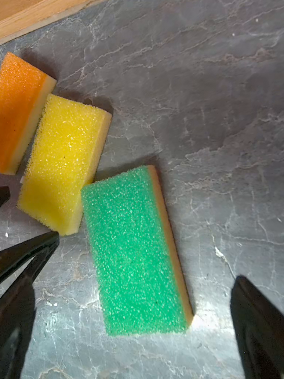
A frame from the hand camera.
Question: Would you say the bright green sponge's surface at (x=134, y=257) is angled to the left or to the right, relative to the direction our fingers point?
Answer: left

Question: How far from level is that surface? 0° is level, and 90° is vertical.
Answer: 0°

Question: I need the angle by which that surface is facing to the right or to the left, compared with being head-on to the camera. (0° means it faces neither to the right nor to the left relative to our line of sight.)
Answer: 26° left

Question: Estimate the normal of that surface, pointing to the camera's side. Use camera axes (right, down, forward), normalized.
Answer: (-0.40, 0.02, -0.92)

